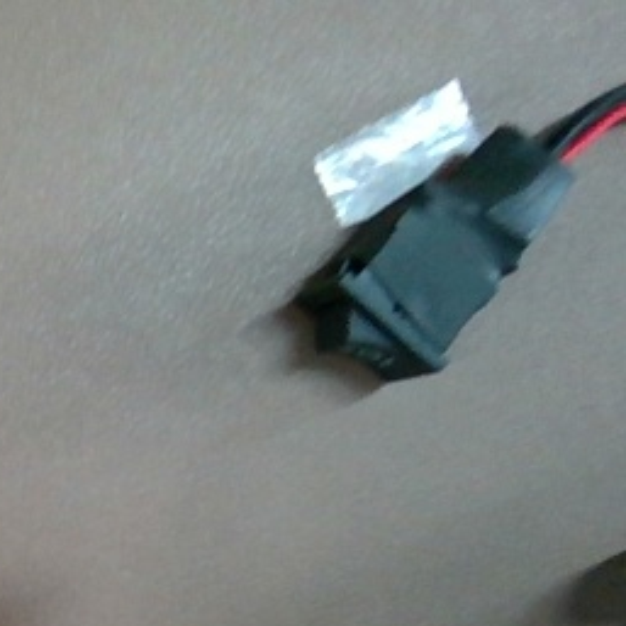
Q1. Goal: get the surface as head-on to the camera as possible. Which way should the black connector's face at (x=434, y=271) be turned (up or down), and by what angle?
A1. turn it 10° down

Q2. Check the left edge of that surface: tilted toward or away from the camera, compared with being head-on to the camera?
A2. toward the camera

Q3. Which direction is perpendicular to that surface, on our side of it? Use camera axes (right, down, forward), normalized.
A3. [0.41, -0.14, -0.90]

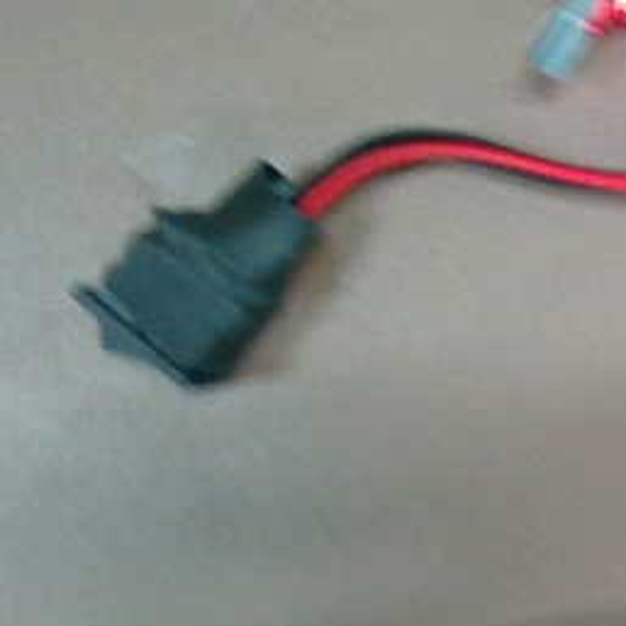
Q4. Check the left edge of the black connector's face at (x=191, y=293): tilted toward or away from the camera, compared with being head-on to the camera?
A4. away from the camera

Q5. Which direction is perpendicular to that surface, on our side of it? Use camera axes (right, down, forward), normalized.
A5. [-0.34, 0.04, -0.94]

